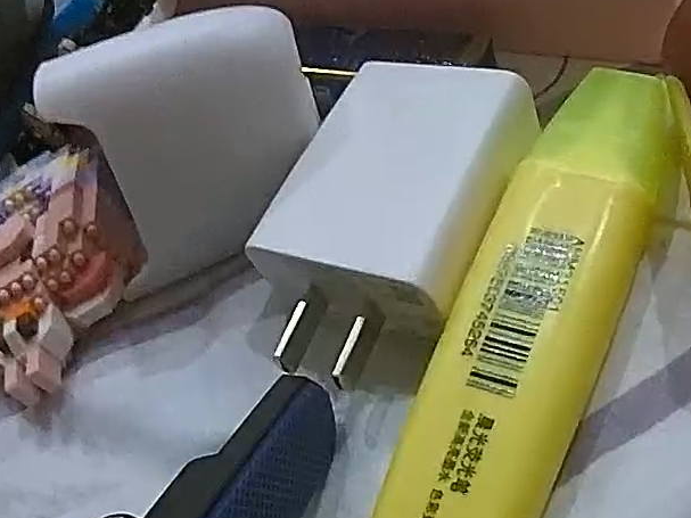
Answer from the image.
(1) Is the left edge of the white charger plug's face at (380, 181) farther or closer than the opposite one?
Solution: Farther.
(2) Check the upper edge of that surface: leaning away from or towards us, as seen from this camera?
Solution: Away from us.
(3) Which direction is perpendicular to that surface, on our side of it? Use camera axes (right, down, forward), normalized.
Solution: [-0.37, -0.55, -0.75]
